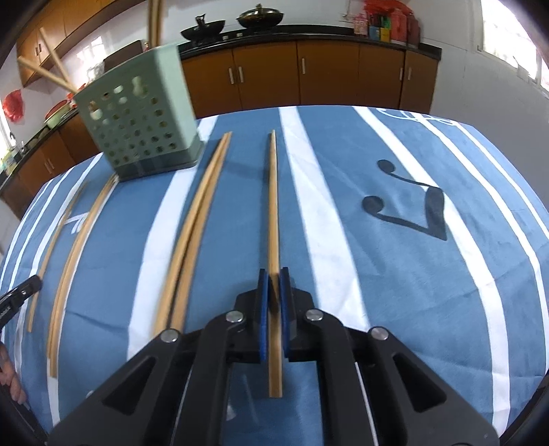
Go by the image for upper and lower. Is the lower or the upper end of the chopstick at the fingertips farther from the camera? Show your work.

Ends: lower (275, 397); upper (272, 130)
Axis, upper to lower (right, down, forward): x=0.01, y=0.77, z=-0.64
Result: The upper end.

